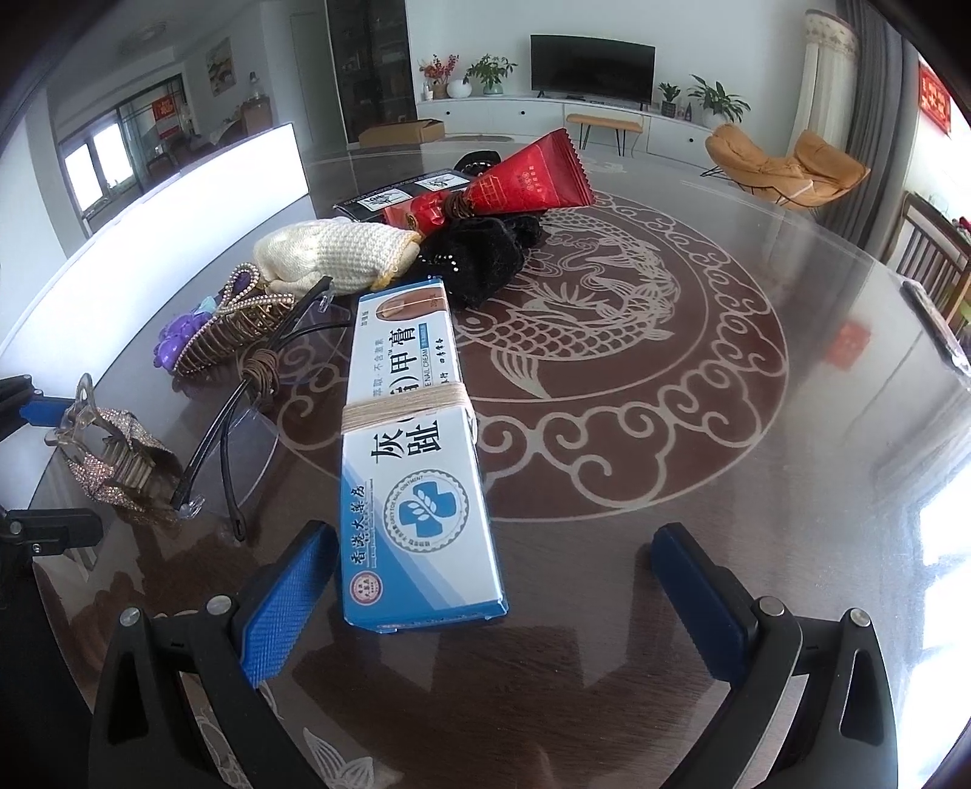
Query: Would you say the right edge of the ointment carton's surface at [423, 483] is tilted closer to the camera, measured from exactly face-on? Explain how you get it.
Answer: Normal (right, down, forward): [-0.12, -0.65, -0.75]
Result: Yes.
